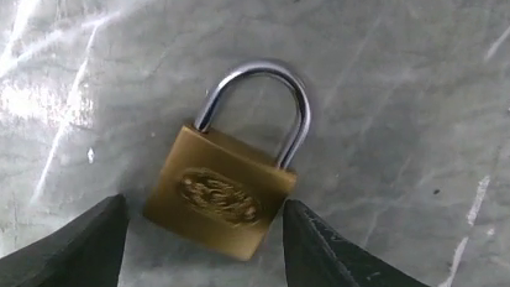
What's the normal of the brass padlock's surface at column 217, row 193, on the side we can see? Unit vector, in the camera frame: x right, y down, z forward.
[0.10, 0.40, -0.91]

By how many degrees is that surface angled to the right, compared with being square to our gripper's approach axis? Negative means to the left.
4

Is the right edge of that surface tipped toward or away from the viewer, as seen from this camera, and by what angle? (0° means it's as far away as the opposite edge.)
away by 2°

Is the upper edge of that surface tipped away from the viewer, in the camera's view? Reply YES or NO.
NO

